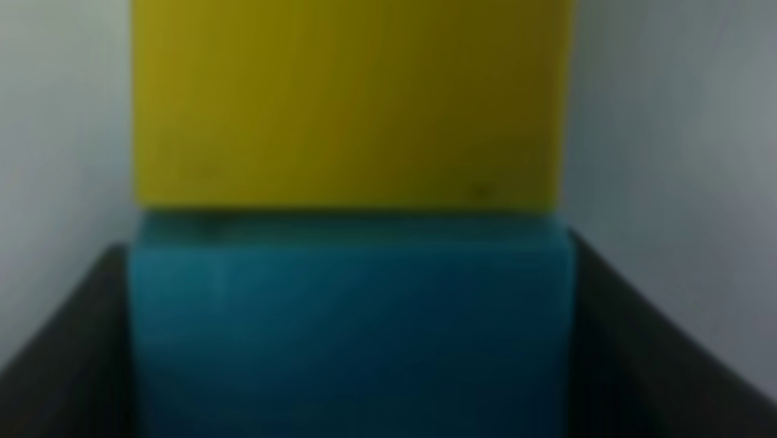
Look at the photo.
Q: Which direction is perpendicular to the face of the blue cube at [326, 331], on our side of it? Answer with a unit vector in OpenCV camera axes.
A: x=0.12, y=0.37, z=-0.92
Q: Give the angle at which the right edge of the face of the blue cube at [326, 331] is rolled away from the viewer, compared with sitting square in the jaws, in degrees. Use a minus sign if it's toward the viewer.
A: 0
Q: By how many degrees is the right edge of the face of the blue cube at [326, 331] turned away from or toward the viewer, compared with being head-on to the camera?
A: 4° away.
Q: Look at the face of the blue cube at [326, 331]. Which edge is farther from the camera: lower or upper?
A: Lower.
